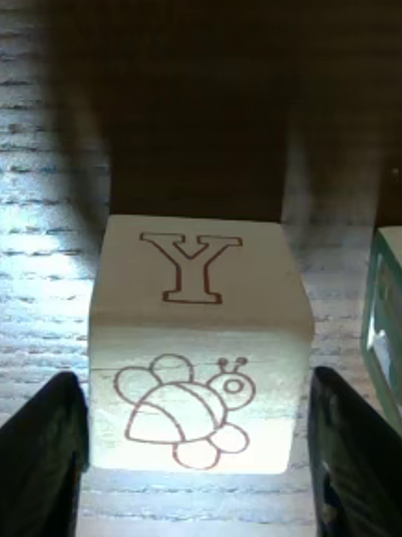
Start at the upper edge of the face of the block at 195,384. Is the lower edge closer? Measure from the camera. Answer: no
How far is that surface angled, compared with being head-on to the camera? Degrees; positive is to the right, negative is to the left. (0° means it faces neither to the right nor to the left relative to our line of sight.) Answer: 3
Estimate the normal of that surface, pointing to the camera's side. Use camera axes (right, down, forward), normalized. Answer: x=0.04, y=0.48, z=-0.87
